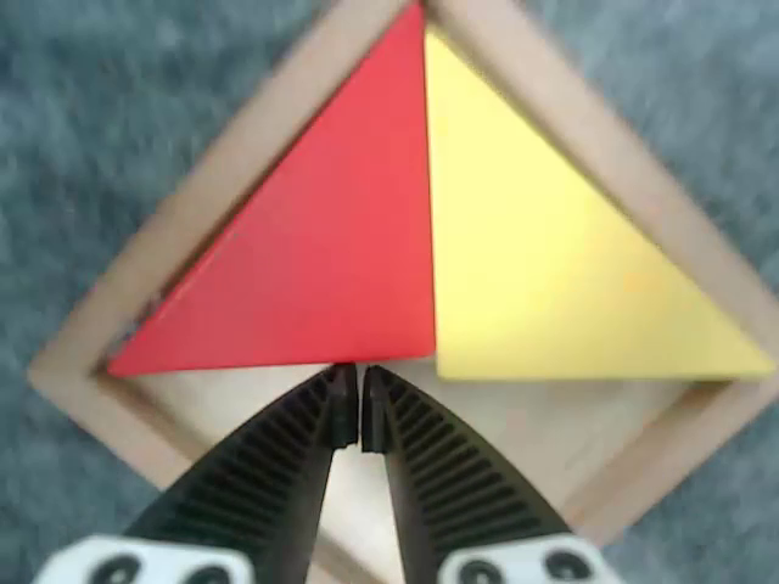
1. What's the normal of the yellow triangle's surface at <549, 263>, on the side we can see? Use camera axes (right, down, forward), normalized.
x=-0.04, y=0.19, z=-0.98
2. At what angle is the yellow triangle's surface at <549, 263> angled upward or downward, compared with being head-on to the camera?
8 degrees downward
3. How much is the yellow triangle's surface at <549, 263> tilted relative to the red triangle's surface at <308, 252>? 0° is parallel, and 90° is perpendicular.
2 degrees
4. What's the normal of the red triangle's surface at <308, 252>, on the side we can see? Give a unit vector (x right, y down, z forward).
x=0.00, y=0.19, z=-0.98
